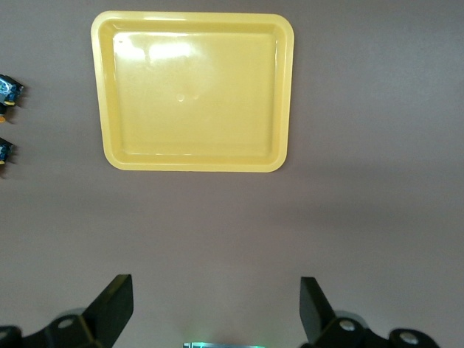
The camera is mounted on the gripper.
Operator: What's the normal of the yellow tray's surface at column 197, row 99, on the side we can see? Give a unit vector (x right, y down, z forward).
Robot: (-0.02, 0.26, -0.96)
